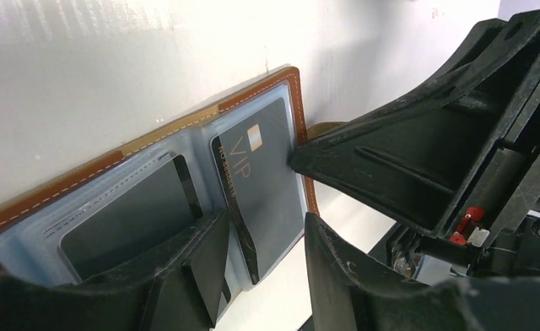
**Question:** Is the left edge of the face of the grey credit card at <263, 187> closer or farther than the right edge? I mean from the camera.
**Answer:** Closer.

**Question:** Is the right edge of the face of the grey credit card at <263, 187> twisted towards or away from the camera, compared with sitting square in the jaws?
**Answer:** Away.

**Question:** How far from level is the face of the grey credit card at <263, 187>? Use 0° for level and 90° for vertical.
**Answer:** 3 deg.

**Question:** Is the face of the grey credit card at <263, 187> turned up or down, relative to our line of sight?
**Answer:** Down.

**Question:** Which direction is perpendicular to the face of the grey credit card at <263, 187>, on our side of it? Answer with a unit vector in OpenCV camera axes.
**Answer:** x=0.76, y=0.17, z=-0.63

